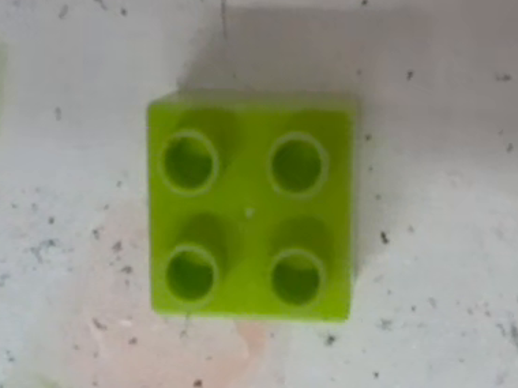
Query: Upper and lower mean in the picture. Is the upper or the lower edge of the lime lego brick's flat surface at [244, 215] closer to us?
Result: Upper
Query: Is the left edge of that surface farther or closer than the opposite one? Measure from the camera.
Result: Farther
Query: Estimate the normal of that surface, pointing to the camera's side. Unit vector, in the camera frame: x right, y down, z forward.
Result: x=-0.18, y=0.22, z=-0.96
